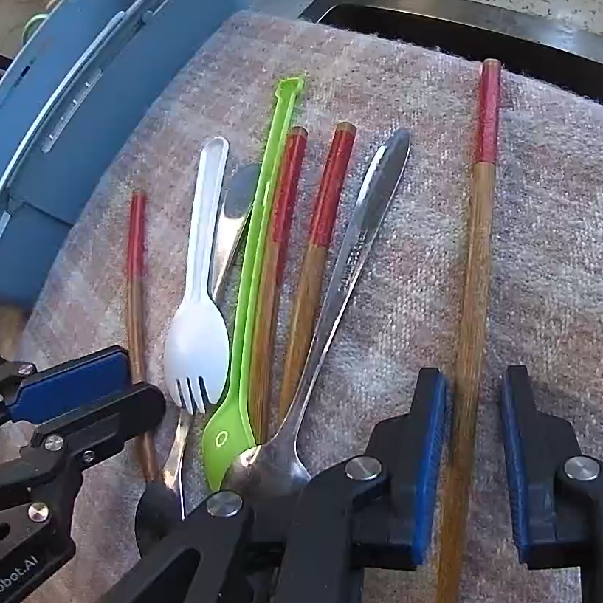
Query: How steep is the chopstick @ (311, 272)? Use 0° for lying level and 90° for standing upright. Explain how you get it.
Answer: Ends: upper (348, 122); lower (285, 423)
Axis, lower to upper (right, down, forward): x=0.20, y=-0.96, z=0.18
Up: x=-0.47, y=-0.27, z=-0.84
Result: 0 deg.
